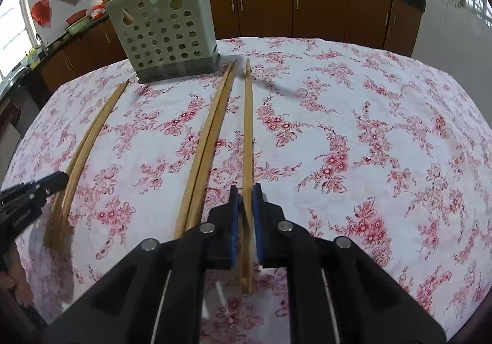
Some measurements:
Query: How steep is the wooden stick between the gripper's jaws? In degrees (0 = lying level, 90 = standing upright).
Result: 3°
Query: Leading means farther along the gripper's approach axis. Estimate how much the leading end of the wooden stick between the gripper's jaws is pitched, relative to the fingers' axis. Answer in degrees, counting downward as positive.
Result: -35
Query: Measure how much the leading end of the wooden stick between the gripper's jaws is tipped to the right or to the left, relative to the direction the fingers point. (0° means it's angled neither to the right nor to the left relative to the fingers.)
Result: 1° right
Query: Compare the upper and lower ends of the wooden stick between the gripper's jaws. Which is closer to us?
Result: Lower
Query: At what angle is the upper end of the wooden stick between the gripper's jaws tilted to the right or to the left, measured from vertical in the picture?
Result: 1° right
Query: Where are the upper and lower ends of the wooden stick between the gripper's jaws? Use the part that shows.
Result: (248, 58) and (245, 293)
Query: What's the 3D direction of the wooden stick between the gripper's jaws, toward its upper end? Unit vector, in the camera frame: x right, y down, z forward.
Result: (0.02, -0.84, 0.54)
